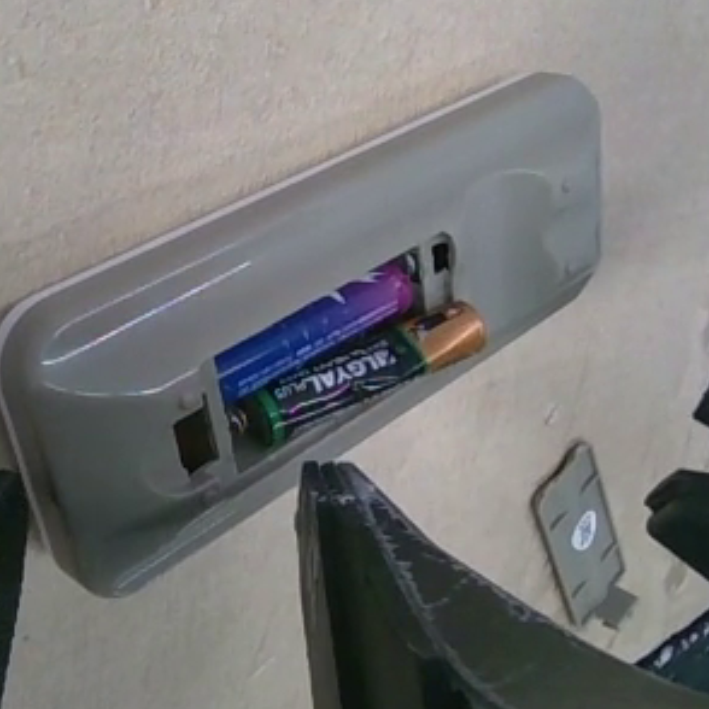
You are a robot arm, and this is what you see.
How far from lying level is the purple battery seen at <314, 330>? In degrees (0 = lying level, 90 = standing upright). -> 0°
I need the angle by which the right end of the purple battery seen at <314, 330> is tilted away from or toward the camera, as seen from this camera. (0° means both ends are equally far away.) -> away by 36°
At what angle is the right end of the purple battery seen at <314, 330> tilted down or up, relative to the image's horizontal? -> up by 27°
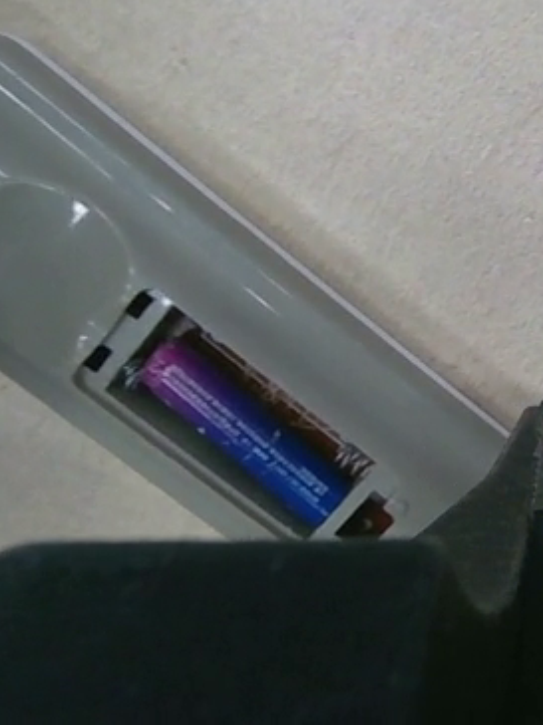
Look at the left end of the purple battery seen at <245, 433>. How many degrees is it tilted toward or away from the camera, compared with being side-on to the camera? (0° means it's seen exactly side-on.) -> toward by 3°
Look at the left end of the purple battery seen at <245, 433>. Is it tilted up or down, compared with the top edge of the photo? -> up
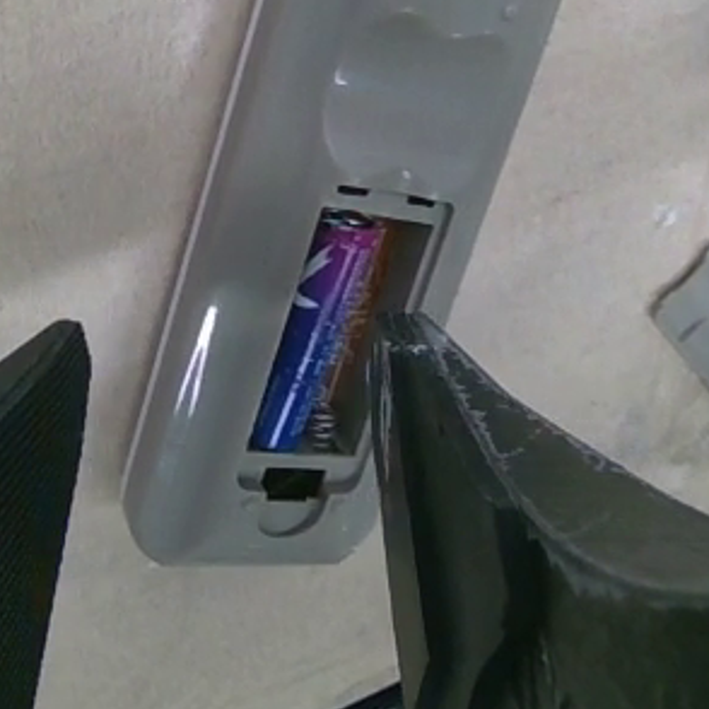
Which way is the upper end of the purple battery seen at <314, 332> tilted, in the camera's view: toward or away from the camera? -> toward
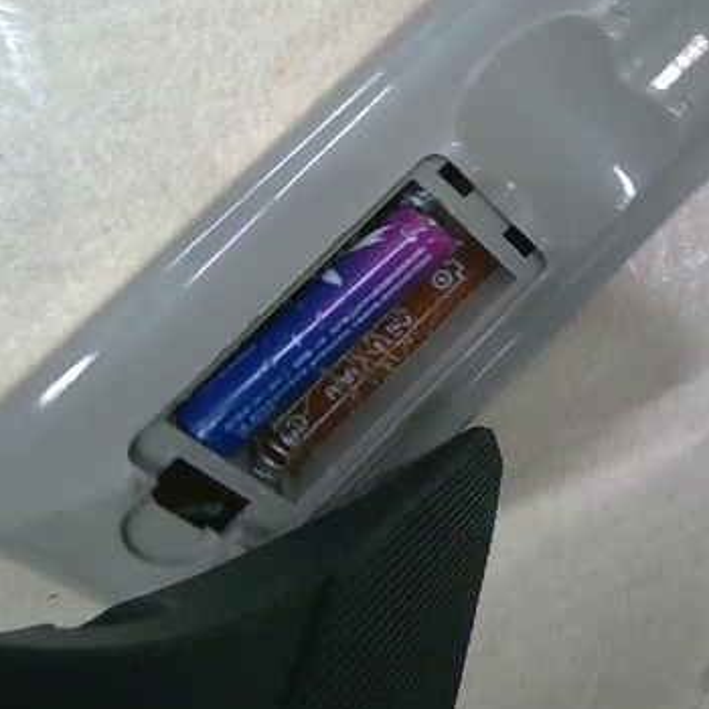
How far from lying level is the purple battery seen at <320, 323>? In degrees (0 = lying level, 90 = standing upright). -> 2°
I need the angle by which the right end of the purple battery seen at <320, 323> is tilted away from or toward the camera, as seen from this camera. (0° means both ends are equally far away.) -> toward by 12°
